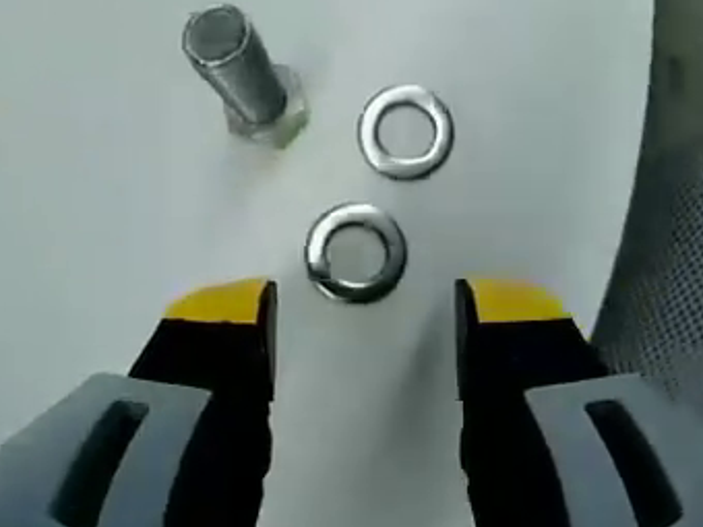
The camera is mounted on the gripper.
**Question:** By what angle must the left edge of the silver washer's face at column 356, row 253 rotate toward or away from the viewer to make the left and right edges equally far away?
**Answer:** 0 deg

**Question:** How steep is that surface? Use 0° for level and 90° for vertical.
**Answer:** 1 deg

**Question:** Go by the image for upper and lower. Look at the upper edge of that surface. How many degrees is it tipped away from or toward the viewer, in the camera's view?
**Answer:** toward the viewer by 3 deg

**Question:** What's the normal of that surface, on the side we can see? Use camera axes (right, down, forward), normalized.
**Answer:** x=-0.01, y=0.08, z=-1.00

